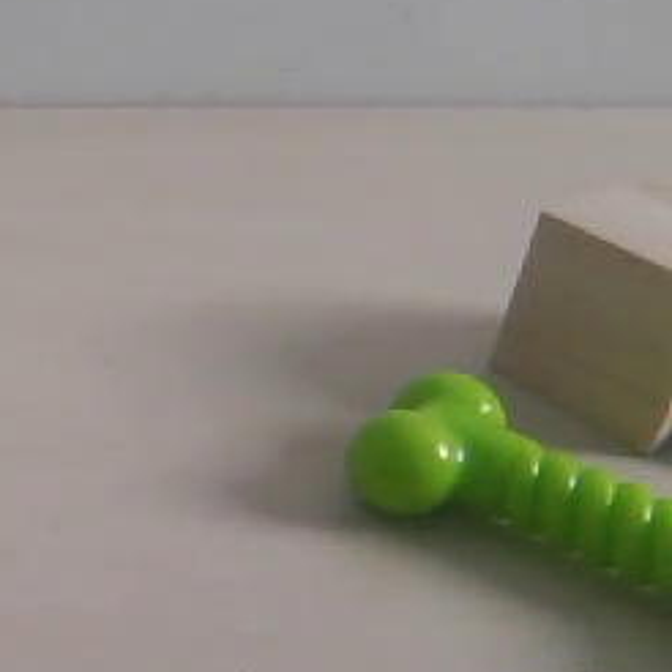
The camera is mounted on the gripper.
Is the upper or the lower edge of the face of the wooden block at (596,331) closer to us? Upper
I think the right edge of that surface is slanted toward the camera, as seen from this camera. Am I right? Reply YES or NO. YES
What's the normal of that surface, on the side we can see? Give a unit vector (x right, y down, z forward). [-0.70, 0.25, -0.67]
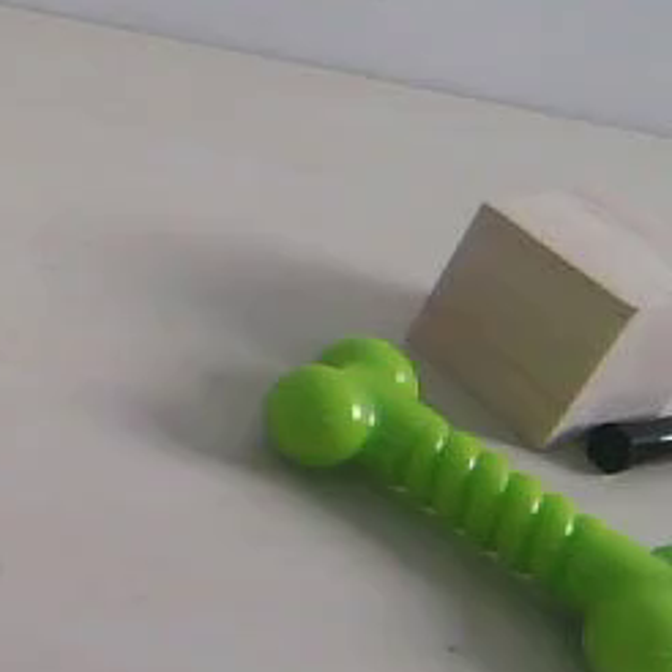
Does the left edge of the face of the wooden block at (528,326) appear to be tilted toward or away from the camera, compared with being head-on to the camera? Away
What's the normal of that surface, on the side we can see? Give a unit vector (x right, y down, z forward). [-0.69, 0.14, -0.71]
